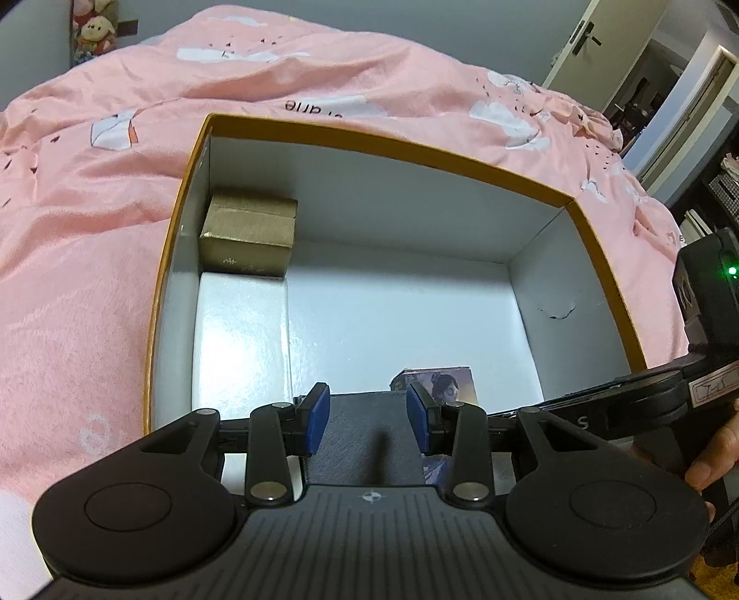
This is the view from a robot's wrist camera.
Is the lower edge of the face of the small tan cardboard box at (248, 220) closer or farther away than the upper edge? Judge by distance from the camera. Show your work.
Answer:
Normal (right, down, forward): (0.36, -0.46, -0.81)
Result: Closer.
